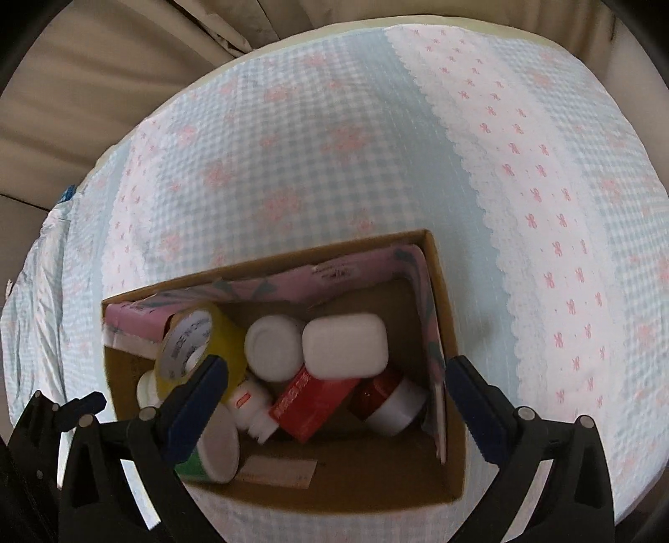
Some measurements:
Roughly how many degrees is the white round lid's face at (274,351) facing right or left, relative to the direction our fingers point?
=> left by 13 degrees
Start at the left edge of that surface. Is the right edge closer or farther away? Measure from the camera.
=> closer
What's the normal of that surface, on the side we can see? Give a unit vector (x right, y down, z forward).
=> [-0.20, -0.15, -0.97]
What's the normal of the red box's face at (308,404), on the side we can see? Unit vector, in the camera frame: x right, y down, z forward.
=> [-0.26, -0.16, -0.95]
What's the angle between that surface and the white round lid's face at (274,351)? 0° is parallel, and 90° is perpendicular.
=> 3 degrees
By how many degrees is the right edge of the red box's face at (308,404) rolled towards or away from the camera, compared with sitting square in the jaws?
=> towards the camera by 15 degrees
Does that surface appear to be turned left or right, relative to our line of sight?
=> left
